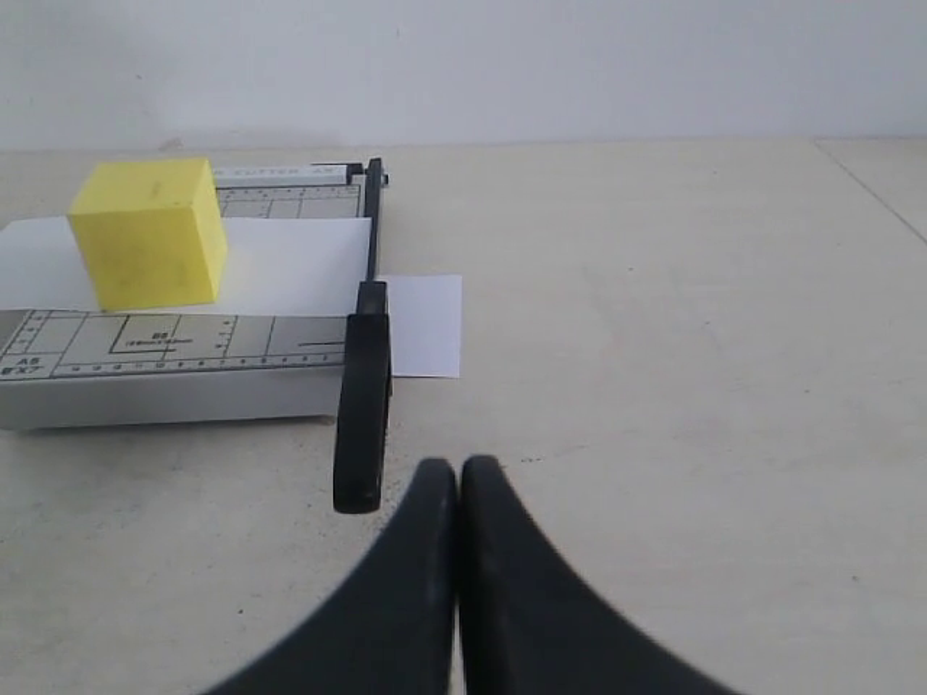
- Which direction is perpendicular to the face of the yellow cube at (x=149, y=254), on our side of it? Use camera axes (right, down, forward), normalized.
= [0.16, 0.63, -0.76]
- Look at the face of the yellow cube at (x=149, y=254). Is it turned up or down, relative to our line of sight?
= Down
